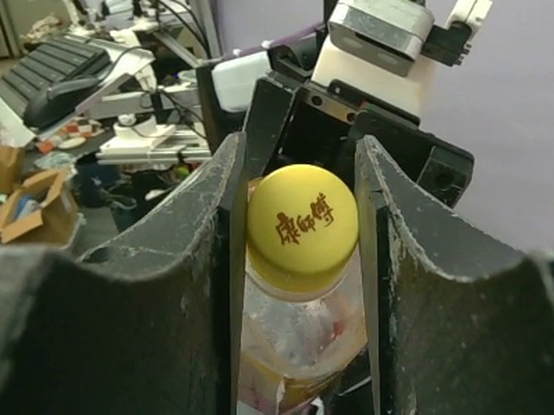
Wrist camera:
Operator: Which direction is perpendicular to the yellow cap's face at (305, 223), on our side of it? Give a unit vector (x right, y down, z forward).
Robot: [0.07, -0.19, -0.98]
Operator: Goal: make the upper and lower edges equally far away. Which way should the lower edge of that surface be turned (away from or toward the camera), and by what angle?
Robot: Turn it 9° away from the camera
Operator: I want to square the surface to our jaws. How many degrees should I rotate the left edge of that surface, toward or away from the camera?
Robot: Turn it 7° away from the camera
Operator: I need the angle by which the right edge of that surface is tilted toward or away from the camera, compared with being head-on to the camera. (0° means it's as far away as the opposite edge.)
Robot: 7° away from the camera
